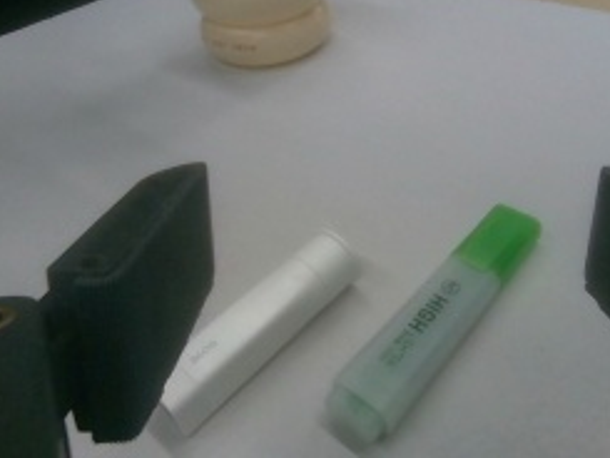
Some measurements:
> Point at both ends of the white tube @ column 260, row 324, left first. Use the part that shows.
column 165, row 410 and column 344, row 248
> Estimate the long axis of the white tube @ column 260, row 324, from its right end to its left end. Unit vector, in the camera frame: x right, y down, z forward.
x=-0.71, y=0.59, z=-0.37
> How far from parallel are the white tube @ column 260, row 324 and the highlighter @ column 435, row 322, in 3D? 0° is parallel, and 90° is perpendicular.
7°
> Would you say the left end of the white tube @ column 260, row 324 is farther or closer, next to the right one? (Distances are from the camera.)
closer
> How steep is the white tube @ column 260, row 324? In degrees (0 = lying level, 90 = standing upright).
4°
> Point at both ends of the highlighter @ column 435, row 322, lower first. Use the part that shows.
column 339, row 438 and column 524, row 211
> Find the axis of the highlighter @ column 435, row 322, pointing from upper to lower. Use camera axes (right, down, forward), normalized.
x=-0.68, y=0.56, z=-0.48
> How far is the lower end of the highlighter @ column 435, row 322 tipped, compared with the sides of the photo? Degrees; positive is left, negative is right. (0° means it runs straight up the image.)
39
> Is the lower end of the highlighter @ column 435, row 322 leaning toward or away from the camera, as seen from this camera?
toward the camera
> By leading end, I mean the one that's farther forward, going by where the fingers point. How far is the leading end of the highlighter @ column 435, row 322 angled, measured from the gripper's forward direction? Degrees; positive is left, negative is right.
-42
